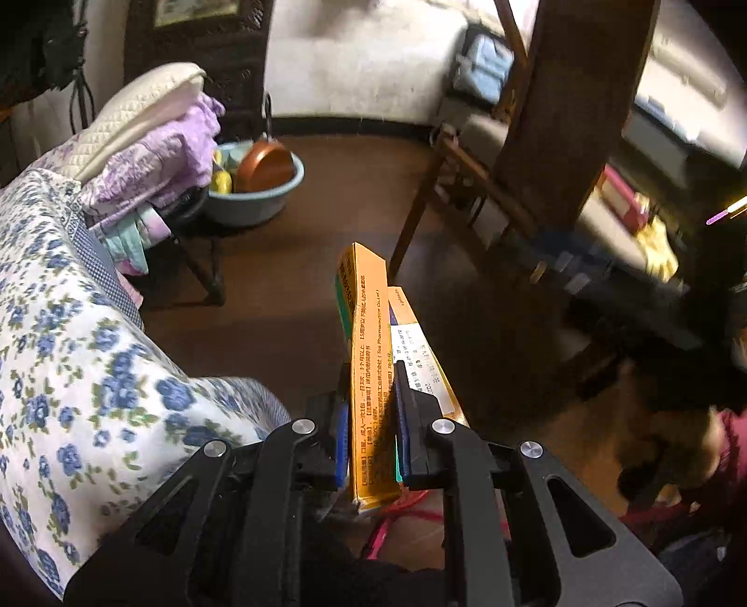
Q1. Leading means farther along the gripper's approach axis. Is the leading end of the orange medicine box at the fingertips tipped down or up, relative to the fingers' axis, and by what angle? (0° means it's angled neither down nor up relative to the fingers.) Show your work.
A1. Ends: upper <362, 242>; lower <379, 509>
Axis, lower to upper (right, down, forward): (-0.06, -0.85, 0.53)
Fingers: (-0.01, -0.28, 0.96)
Result: up by 42°

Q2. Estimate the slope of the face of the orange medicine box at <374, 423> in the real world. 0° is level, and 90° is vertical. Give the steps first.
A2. Normal (right, down, forward): (0.40, -0.51, -0.76)
Up: (0.23, -0.58, -0.78)
Result: 11°

